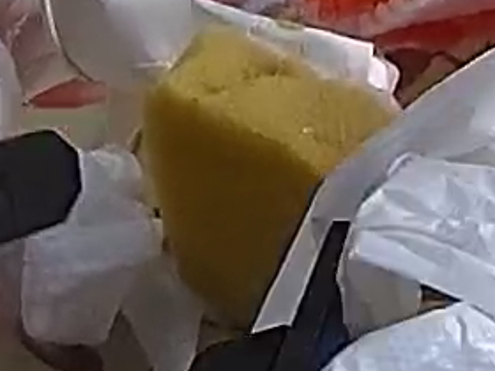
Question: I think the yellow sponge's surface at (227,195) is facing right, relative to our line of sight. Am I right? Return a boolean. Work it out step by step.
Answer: Normal (right, down, forward): x=-0.59, y=0.53, z=-0.61
Result: false

